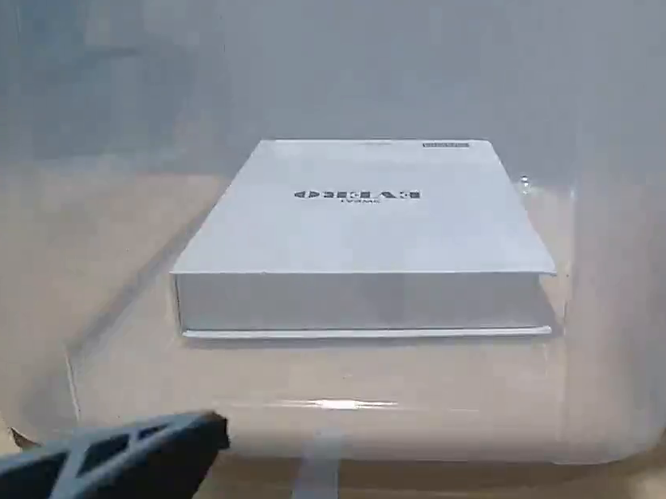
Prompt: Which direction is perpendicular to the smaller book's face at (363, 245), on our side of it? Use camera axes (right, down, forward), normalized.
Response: x=-0.17, y=0.42, z=-0.89

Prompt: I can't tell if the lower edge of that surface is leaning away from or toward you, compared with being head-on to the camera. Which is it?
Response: Away

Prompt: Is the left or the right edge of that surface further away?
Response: Left

